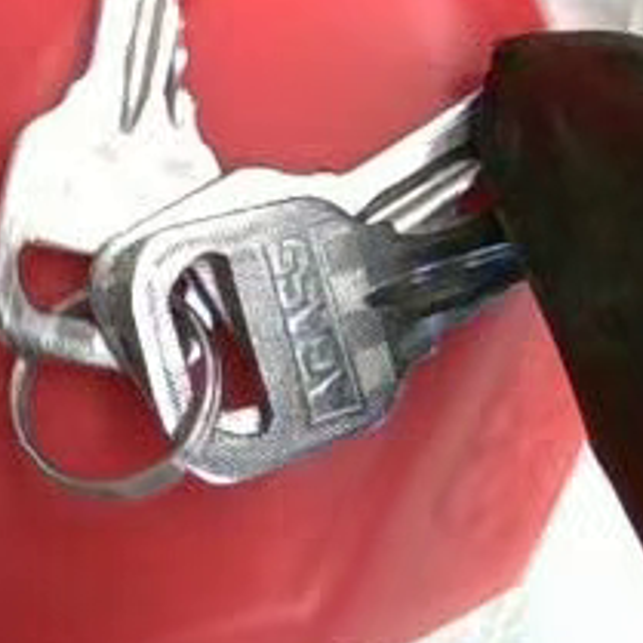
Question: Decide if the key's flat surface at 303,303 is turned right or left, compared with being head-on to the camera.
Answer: right

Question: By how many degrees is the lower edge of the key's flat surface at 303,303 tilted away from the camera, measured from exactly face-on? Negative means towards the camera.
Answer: 0

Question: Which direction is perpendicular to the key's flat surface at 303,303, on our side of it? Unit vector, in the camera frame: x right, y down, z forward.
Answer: [0.24, 0.01, -0.97]

